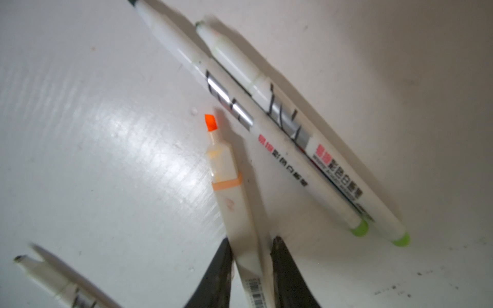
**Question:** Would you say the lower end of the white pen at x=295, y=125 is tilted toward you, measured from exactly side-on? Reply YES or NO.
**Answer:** NO

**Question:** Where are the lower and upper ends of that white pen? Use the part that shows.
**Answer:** x=406, y=245 and x=198, y=20

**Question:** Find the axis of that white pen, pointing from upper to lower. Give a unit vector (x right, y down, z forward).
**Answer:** [0.73, 0.68, 0.13]

